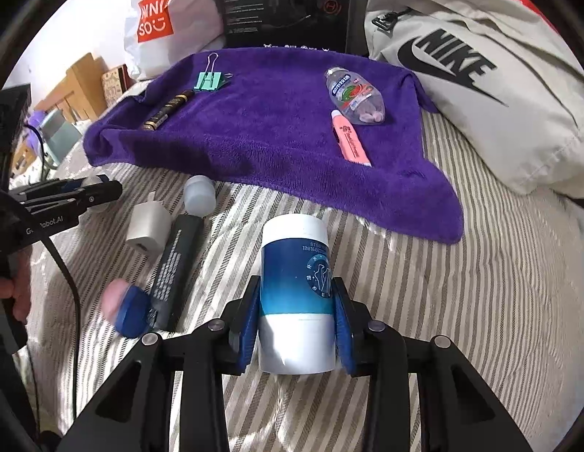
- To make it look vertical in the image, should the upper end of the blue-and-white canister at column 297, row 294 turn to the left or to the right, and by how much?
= 0°
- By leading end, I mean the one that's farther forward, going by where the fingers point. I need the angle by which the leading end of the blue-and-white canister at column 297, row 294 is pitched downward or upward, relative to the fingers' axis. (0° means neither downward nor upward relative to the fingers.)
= 49° up
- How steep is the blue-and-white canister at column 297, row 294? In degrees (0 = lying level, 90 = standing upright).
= 2°
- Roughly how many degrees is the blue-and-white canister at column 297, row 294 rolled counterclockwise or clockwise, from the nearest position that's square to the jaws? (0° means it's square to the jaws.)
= 0°
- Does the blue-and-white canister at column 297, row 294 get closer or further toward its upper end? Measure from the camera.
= further
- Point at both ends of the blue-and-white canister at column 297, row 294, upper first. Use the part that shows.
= column 297, row 213 and column 297, row 374
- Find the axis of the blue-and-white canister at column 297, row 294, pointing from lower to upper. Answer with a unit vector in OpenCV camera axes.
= [0.01, -0.90, 0.44]
